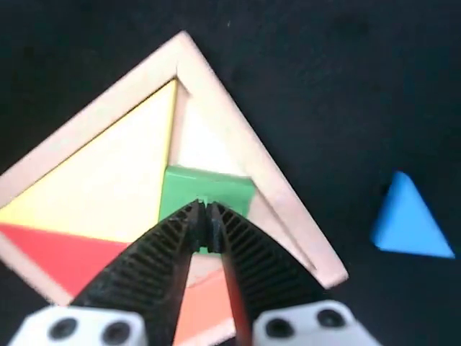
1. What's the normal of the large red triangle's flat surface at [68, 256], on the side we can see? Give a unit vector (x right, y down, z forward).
[0.04, 0.37, -0.93]
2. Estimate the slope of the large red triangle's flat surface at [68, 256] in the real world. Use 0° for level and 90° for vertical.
1 deg
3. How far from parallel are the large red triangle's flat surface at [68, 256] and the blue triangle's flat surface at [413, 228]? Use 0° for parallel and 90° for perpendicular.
0 deg
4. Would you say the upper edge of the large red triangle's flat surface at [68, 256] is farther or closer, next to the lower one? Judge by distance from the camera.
Closer
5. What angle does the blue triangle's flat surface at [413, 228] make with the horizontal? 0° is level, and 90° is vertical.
1 deg
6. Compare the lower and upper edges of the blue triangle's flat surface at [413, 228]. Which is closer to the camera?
Upper
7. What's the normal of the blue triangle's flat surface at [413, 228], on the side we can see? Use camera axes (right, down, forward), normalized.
[0.04, 0.37, -0.93]
